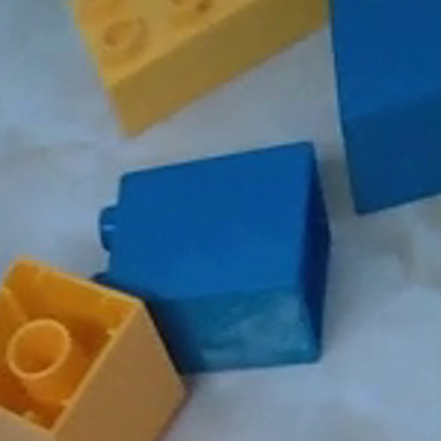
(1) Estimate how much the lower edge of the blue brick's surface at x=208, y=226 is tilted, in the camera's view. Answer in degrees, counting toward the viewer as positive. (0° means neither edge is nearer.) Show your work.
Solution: Normal (right, down, forward): [-0.23, -0.55, -0.80]
Result: 34
